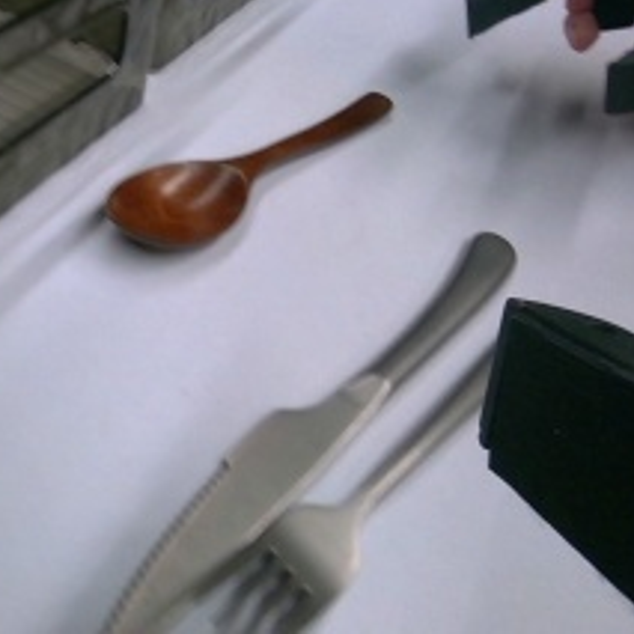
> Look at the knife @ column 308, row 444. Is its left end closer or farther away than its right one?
closer
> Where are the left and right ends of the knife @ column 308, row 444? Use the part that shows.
column 107, row 630 and column 516, row 249
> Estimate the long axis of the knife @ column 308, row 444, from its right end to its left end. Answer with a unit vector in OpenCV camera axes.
x=-0.58, y=0.48, z=-0.66
